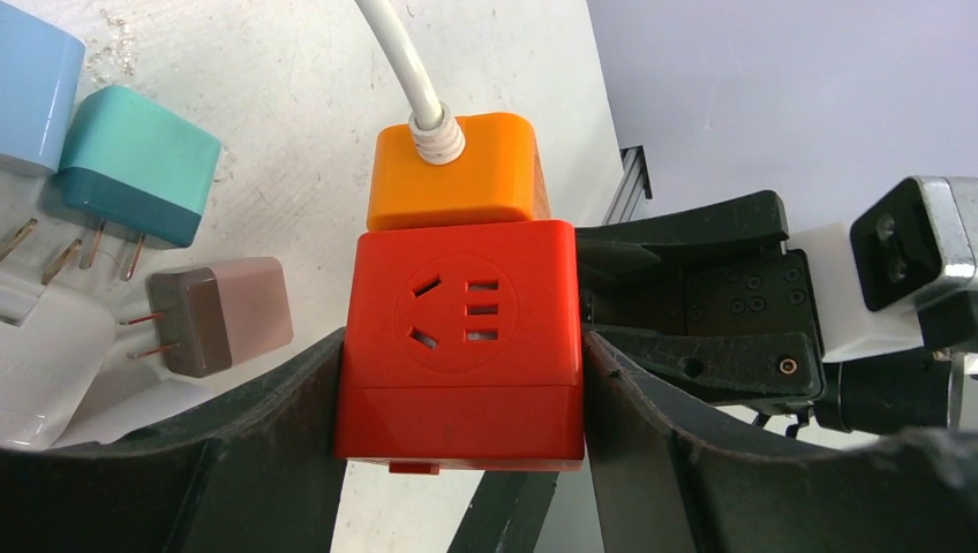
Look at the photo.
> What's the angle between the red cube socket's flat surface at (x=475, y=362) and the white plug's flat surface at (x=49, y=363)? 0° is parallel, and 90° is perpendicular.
65°
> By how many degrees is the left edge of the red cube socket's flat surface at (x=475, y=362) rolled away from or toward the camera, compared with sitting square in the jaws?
away by 6°
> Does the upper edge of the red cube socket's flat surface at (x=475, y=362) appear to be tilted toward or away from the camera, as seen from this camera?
away
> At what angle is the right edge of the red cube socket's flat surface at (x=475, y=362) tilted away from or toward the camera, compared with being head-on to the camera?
toward by 7°
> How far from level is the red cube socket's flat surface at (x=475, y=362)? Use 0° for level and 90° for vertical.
66°
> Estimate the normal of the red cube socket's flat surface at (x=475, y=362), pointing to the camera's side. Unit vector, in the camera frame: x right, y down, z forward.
[-0.10, -0.35, -0.93]
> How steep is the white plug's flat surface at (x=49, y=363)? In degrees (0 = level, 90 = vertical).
1°
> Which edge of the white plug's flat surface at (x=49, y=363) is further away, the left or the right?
right
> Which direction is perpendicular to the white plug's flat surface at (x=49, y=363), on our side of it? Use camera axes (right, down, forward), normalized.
[0.84, -0.01, -0.54]
